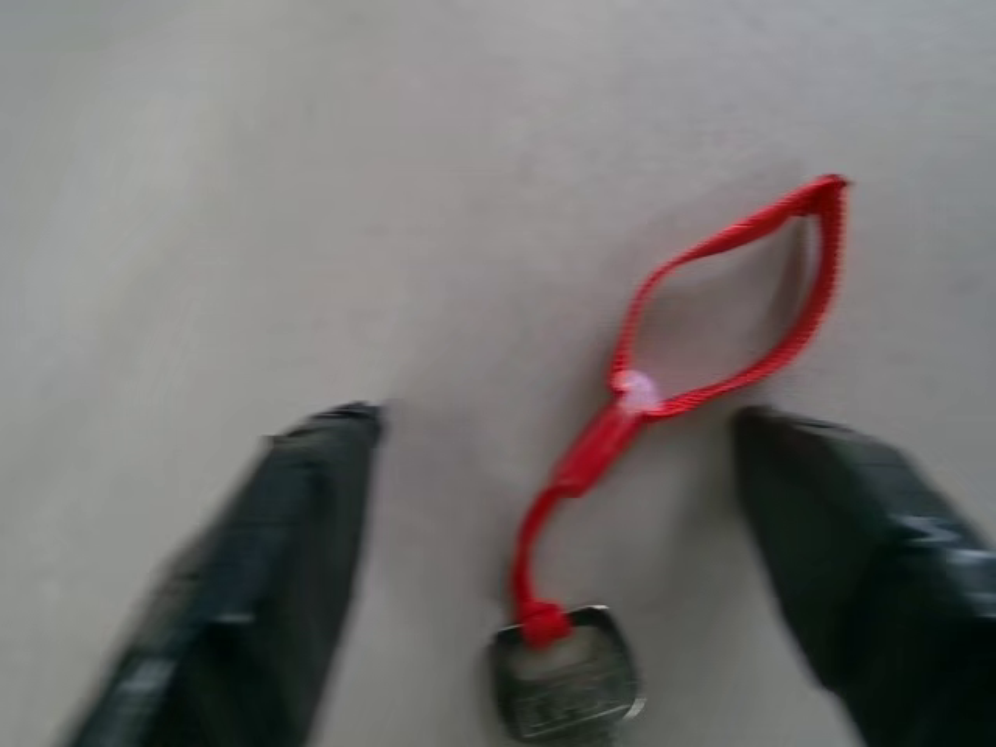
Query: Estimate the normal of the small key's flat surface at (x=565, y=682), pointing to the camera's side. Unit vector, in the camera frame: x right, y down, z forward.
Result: (-0.07, -0.17, -0.98)
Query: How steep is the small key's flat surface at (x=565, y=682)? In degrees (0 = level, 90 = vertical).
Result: 1°.
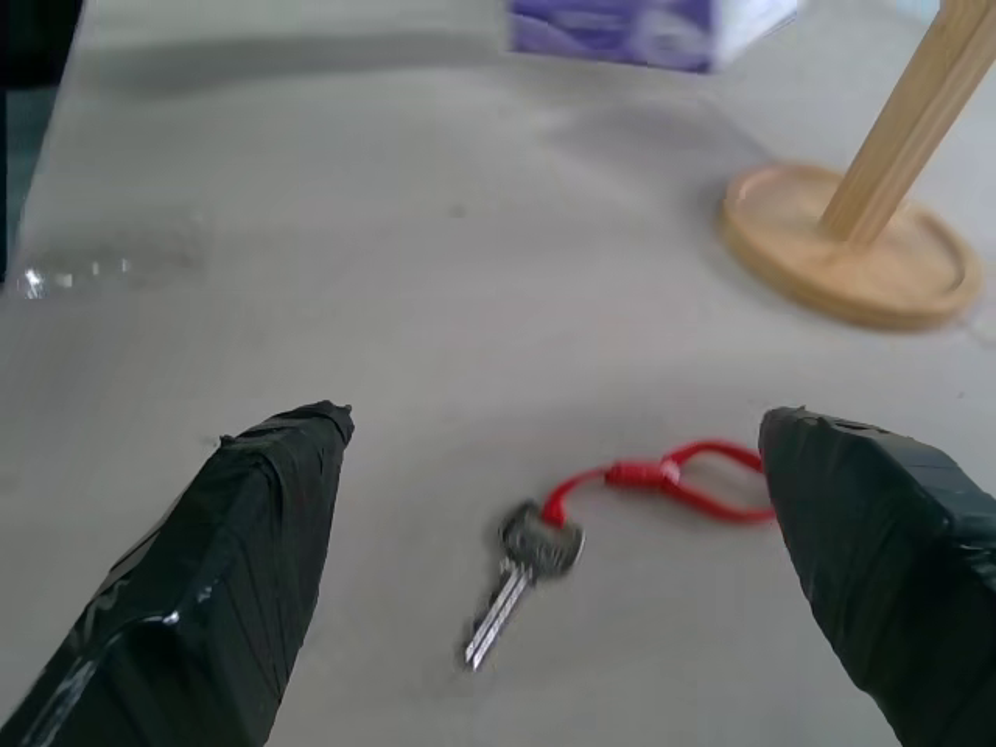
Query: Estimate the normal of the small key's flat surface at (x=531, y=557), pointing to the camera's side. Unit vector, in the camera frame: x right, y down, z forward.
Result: (0.04, -0.63, -0.78)
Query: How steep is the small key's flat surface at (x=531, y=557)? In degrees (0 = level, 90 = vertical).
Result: 6°.
